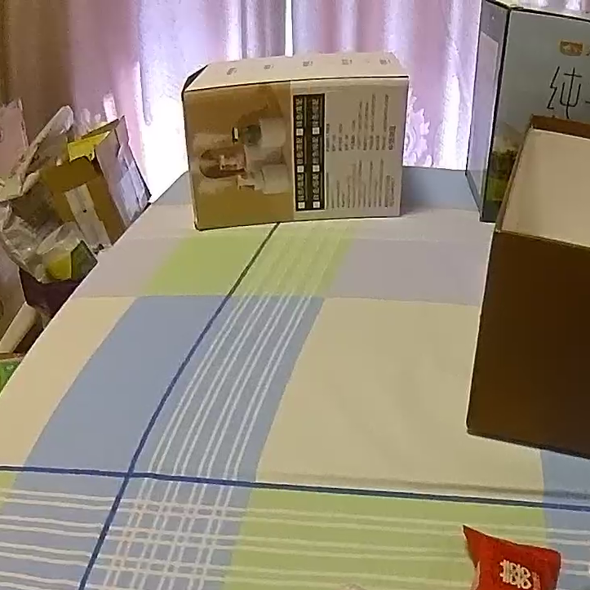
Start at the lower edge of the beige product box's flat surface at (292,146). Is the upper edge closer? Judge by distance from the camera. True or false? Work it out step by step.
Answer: Normal (right, down, forward): [0.00, 0.53, -0.85]
Result: True.
